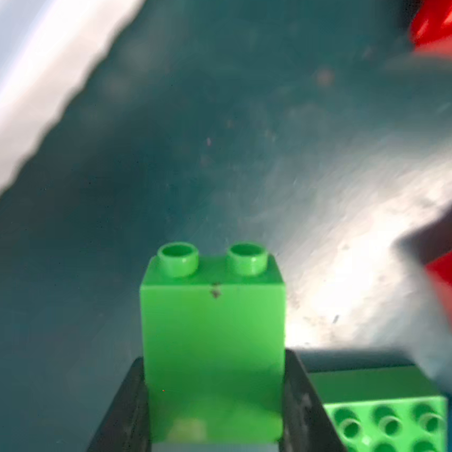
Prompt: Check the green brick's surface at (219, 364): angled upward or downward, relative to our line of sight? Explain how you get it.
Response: Normal (right, down, forward): (0.03, 0.27, -0.96)
Result: downward

